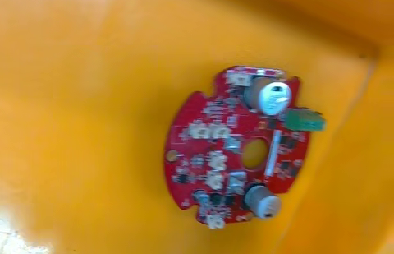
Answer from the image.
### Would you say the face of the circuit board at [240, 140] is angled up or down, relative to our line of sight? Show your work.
Normal (right, down, forward): x=0.34, y=0.33, z=-0.88
Result: Down.

